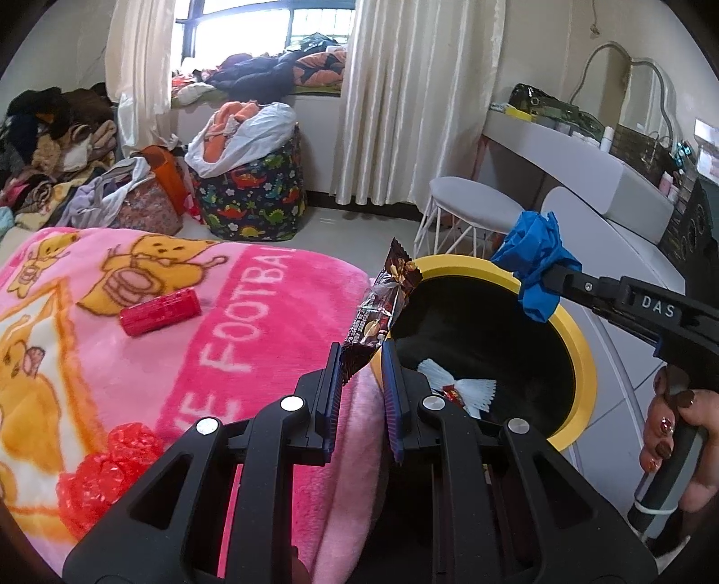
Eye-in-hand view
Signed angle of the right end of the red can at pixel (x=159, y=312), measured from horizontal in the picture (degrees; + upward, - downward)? 18
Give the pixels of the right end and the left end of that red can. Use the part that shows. (x=198, y=300) and (x=121, y=325)
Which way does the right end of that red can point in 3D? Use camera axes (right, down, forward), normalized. (0.79, -0.28, 0.54)
